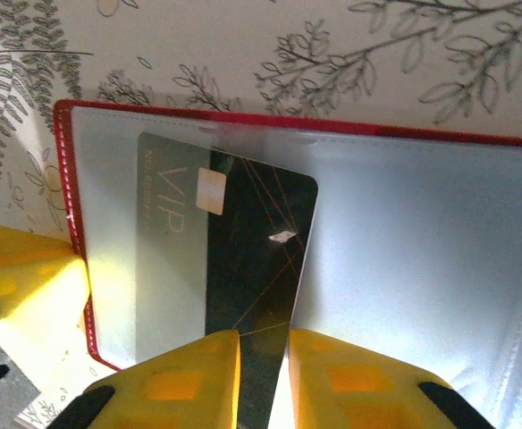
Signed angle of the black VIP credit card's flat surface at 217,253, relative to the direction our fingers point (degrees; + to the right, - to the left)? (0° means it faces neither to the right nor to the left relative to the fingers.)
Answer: -25
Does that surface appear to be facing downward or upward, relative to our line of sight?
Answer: Down
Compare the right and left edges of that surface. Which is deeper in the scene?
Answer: Left
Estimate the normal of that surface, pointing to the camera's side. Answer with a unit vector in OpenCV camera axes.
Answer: x=-0.41, y=0.24, z=-0.88
